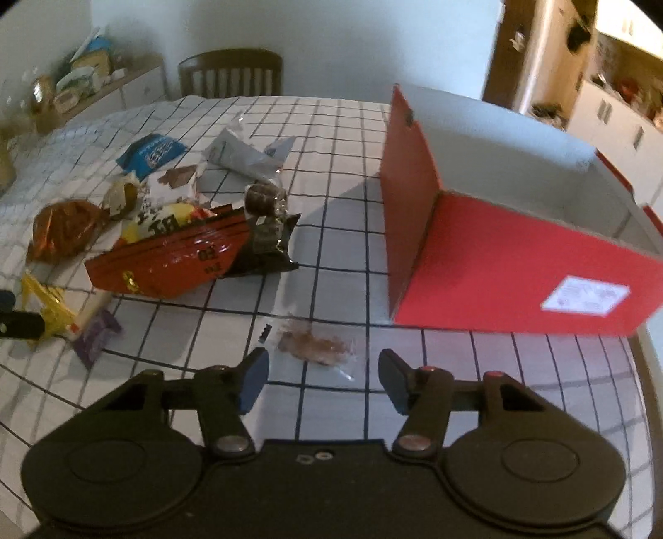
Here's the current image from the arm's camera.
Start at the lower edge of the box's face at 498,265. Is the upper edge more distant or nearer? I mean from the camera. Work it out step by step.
Normal (right, down, forward): (-0.12, 0.77, -0.63)
Result: nearer
